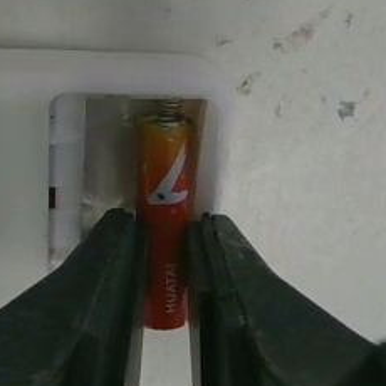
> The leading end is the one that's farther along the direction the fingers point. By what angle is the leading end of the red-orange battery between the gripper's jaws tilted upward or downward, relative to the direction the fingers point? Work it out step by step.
Ends: upper (166,99); lower (165,329)
Axis, lower to upper (right, down, forward): x=0.02, y=-0.90, z=-0.43
Fingers: x=-0.01, y=-0.81, z=0.59
Result: Up by 61 deg
